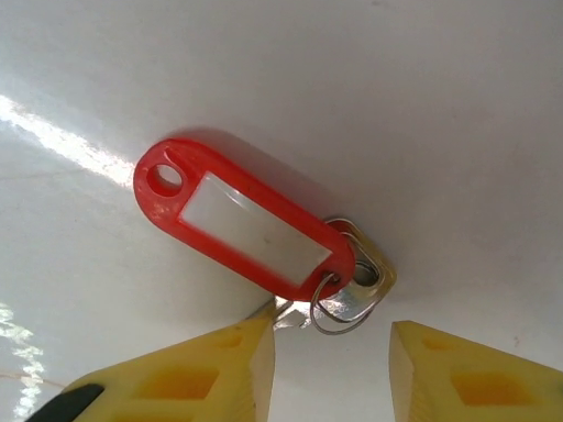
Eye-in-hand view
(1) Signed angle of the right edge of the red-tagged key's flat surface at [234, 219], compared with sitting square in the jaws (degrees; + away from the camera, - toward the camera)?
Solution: 3
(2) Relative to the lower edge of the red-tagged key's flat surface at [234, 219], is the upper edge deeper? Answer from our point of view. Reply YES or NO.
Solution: NO
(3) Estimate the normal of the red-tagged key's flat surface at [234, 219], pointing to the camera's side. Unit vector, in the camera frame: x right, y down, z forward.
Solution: [-0.05, 0.40, -0.92]
